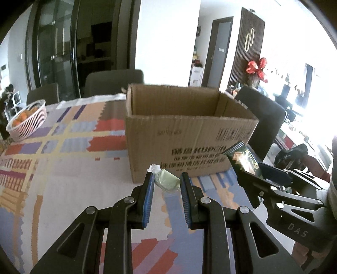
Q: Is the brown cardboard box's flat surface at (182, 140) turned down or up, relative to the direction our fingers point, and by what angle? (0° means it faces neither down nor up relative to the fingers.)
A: 28° down
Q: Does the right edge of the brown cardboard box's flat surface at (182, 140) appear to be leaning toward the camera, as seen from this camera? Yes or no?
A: no
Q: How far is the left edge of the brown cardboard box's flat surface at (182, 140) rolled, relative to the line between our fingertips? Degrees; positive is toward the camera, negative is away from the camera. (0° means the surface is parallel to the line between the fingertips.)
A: 10
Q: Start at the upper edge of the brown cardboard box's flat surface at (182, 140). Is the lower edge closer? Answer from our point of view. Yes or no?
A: no
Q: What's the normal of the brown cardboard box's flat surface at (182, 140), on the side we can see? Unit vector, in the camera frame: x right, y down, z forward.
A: x=0.19, y=0.64, z=-0.75
